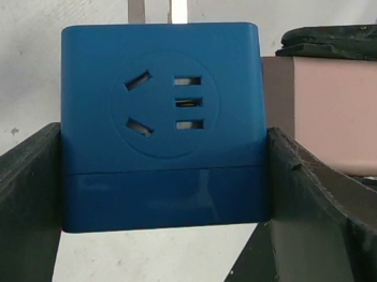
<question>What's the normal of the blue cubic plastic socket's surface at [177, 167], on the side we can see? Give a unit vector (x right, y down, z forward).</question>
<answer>x=0.10, y=-0.06, z=-0.99</answer>
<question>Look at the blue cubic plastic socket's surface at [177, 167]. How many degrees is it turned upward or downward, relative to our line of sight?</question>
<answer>0 deg</answer>
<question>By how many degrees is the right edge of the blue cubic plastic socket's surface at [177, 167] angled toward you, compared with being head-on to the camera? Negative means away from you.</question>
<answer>-4</answer>
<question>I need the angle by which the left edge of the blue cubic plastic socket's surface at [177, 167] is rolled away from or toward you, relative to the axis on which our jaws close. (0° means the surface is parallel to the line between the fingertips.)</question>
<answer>5 deg toward me</answer>
